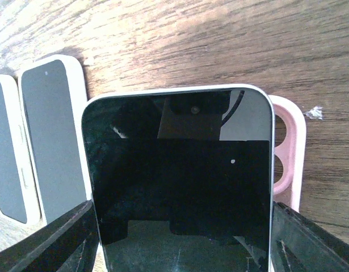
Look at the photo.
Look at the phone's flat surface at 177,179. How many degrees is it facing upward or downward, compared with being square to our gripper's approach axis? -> 14° up.
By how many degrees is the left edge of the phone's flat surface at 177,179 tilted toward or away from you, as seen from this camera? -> 6° away.
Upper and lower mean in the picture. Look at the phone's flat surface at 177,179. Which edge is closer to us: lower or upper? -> Upper.
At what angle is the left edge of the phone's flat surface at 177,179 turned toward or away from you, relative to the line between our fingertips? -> 4° away.
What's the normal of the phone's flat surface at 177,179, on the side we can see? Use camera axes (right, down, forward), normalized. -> (-0.10, 0.18, -0.98)
